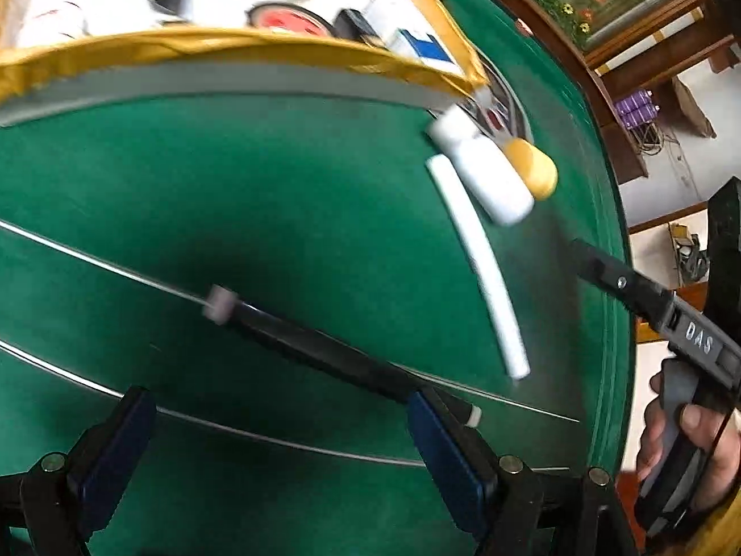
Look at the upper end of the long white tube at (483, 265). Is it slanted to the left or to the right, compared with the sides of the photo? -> Left
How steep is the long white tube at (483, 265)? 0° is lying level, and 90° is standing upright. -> 0 deg
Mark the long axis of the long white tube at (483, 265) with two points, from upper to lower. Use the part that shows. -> (434, 155) and (518, 380)
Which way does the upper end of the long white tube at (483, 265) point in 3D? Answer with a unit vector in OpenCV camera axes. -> x=-0.39, y=-0.92, z=-0.04
